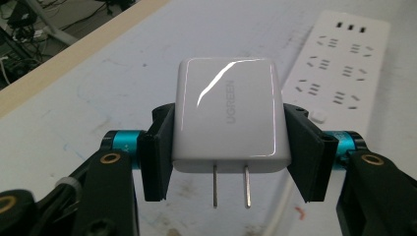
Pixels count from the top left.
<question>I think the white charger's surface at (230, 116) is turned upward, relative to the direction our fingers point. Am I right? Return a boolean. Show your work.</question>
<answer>Normal (right, down, forward): [-0.05, -0.44, -0.90]
Fingers: [0.00, -0.30, 0.95]
Result: true</answer>
